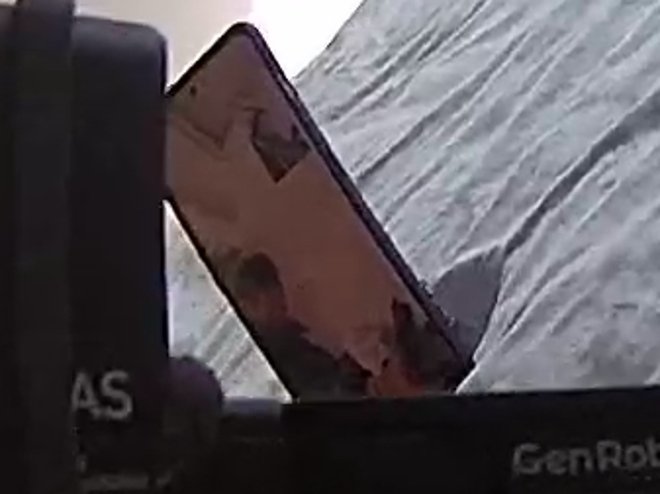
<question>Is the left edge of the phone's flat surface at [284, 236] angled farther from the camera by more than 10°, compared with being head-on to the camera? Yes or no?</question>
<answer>Yes.</answer>
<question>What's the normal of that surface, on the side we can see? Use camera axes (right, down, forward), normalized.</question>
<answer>[-0.43, 0.11, -0.90]</answer>
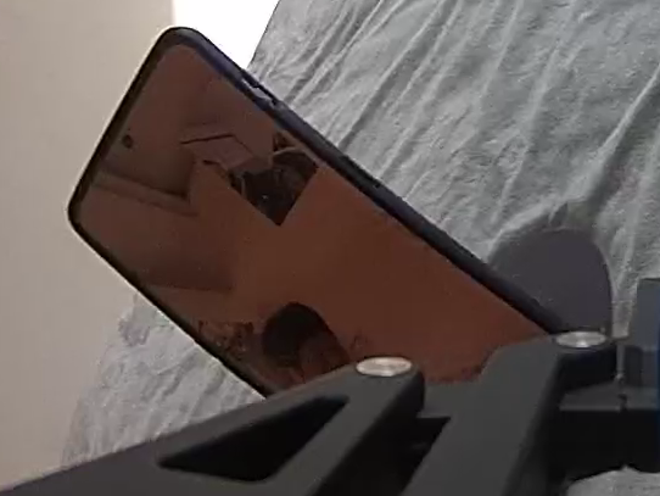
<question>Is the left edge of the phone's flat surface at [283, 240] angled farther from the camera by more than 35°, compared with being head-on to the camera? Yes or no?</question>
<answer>No.</answer>
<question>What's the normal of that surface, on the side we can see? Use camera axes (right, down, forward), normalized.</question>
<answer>[-0.32, 0.28, -0.90]</answer>
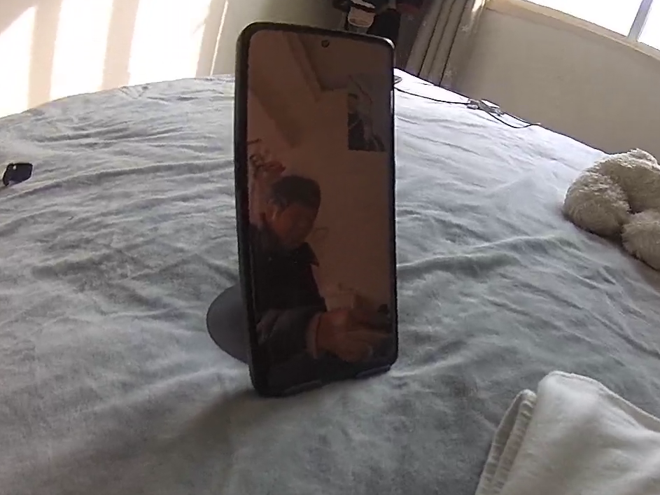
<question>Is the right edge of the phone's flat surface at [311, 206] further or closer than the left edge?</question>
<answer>Further.</answer>
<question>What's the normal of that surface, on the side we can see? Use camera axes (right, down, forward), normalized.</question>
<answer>[0.49, -0.01, -0.87]</answer>
